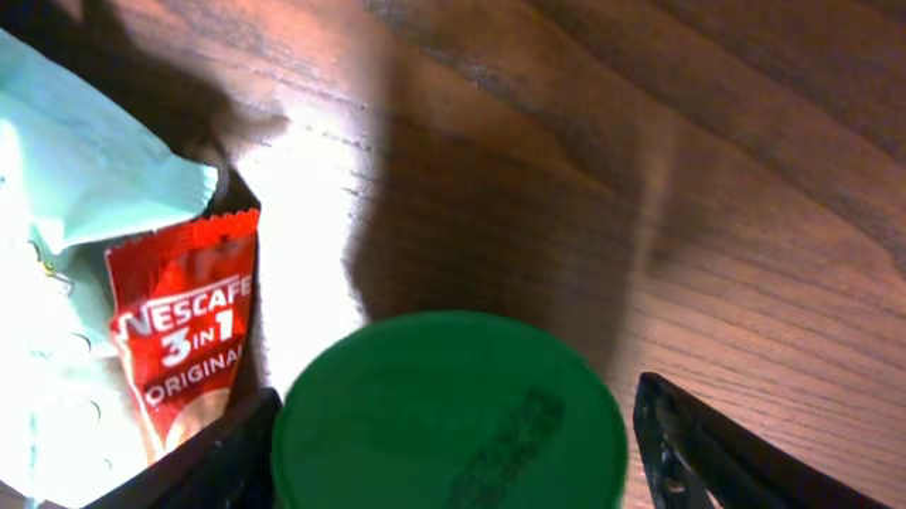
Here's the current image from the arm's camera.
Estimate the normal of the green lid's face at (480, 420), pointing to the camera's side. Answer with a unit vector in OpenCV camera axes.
[0.10, -0.69, -0.71]

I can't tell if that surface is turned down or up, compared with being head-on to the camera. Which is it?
Up

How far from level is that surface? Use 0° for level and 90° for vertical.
71°

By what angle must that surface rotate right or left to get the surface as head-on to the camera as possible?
Turn it 10° left

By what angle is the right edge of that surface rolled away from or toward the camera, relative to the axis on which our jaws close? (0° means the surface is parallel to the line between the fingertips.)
6° away from the camera

